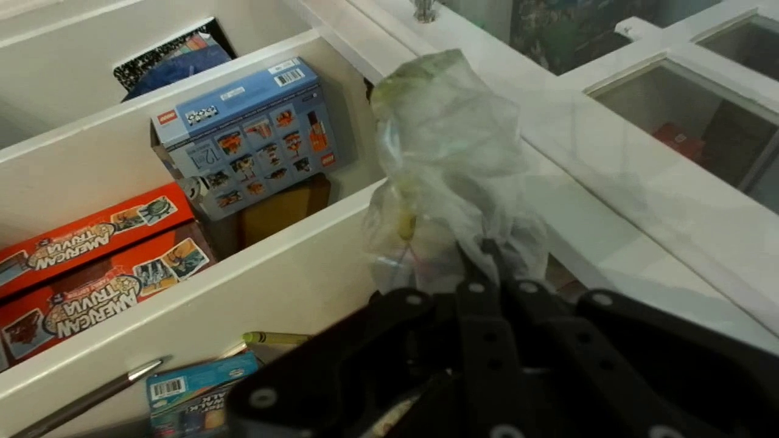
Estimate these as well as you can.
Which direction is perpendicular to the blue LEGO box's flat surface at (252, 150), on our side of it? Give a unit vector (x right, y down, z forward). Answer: (0.50, 0.64, -0.58)
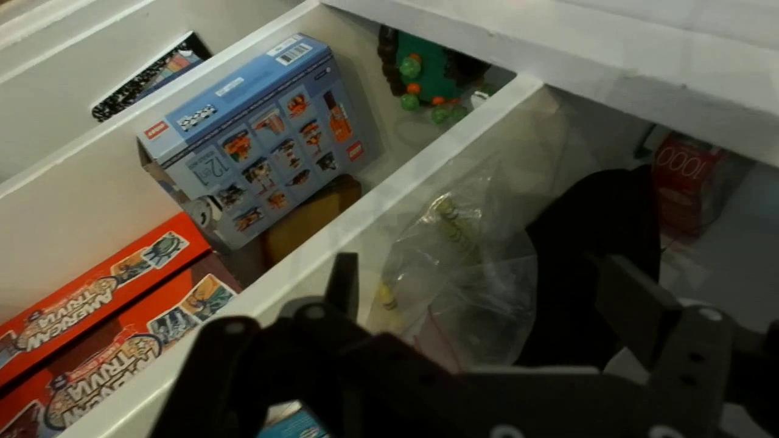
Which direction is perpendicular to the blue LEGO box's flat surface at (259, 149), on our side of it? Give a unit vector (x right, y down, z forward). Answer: (0.61, 0.49, -0.62)
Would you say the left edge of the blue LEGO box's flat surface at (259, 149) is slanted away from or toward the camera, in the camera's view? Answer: toward
